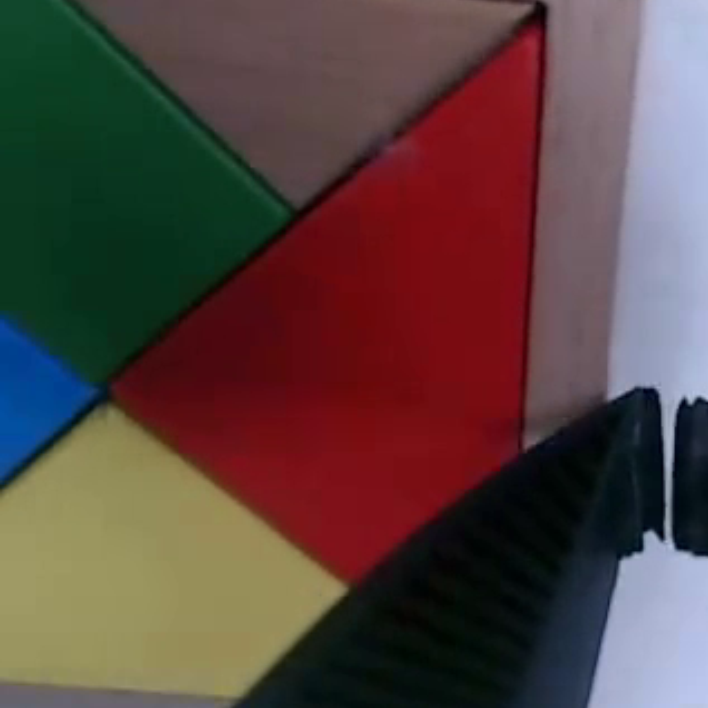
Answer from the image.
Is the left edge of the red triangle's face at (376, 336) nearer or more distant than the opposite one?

More distant.

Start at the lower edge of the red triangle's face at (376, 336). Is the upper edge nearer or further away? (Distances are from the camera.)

Nearer.

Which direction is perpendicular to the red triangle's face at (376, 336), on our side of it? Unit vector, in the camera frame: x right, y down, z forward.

(-0.34, 0.43, -0.84)

